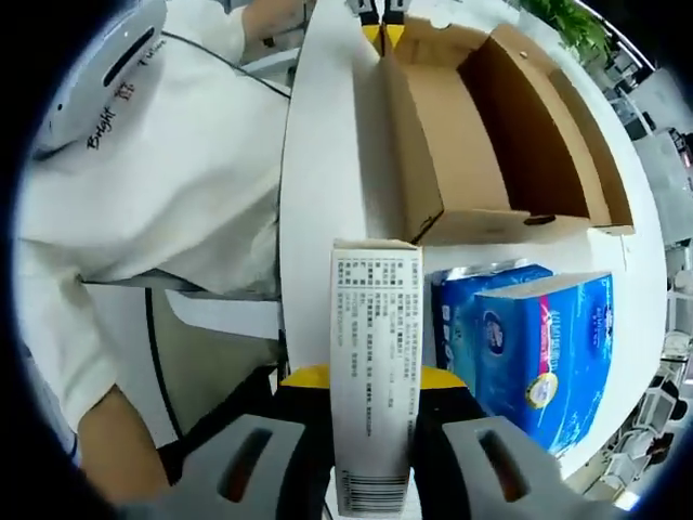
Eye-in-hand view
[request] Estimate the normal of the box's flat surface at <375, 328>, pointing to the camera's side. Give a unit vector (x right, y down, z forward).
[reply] (-0.10, -0.18, -0.98)
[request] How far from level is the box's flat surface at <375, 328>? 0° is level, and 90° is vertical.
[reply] 3°.
